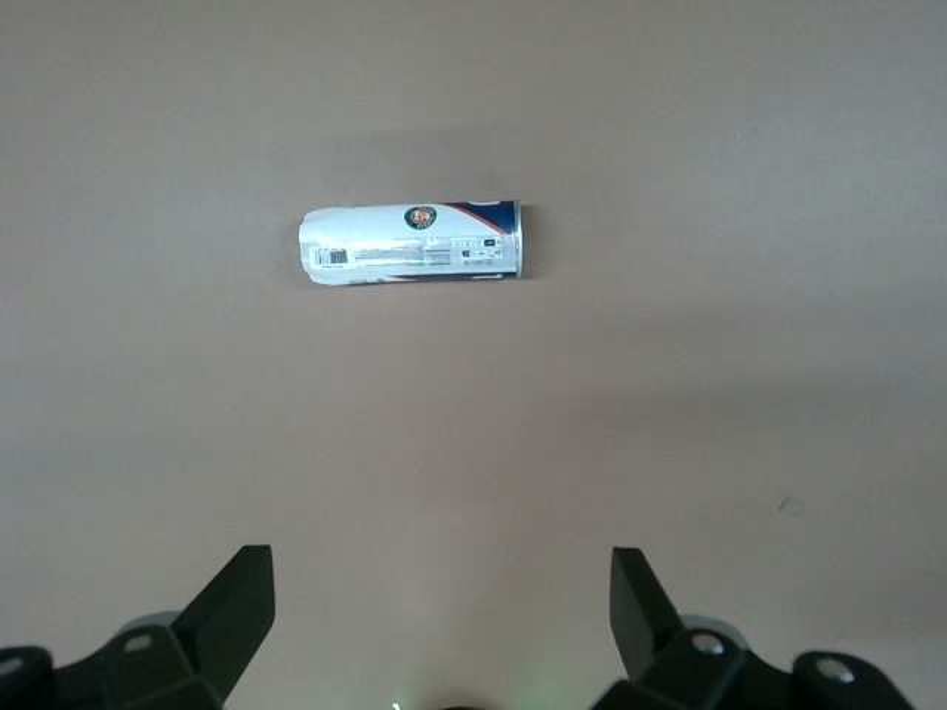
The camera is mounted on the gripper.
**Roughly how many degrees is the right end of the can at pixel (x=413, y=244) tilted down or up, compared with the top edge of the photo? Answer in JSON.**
{"direction": "up", "degrees": 3}

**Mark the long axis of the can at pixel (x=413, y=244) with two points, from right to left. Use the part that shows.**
(x=521, y=238) and (x=301, y=251)

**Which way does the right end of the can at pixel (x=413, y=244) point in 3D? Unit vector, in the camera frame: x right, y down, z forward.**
[1.00, -0.05, -0.05]

